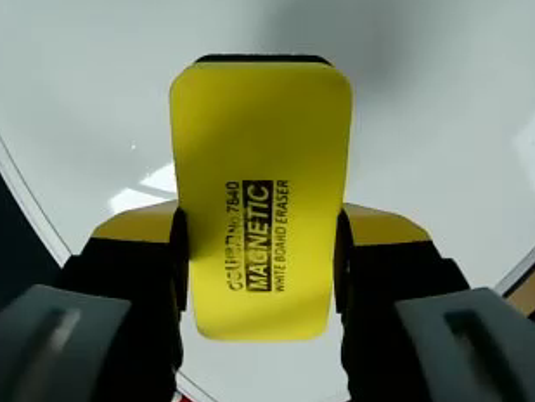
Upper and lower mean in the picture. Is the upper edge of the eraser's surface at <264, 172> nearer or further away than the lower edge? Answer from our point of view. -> nearer
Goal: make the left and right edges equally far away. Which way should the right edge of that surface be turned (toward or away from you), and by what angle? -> 0 deg
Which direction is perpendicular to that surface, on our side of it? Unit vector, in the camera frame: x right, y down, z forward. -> x=0.02, y=0.42, z=-0.91
